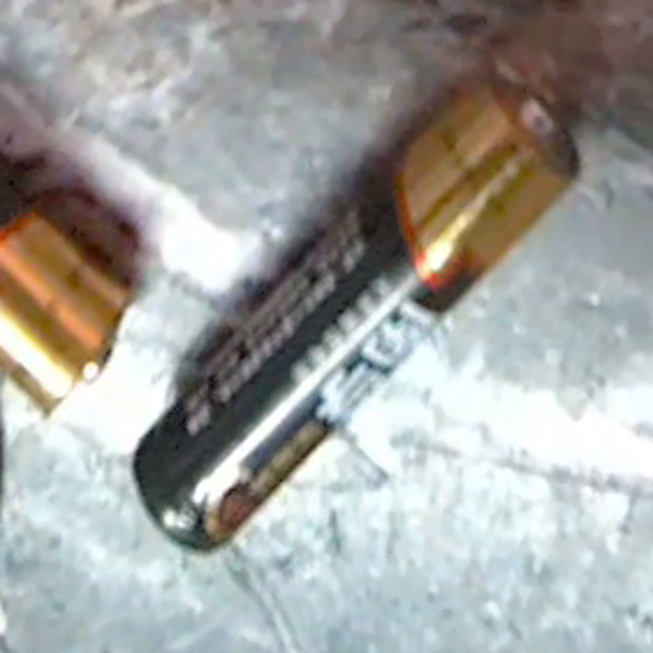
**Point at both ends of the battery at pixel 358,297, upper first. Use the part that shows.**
540,93 and 157,523

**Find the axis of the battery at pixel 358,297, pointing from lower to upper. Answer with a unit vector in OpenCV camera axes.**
(0.63, -0.60, -0.49)

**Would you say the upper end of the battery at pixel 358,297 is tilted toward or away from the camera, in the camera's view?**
Toward

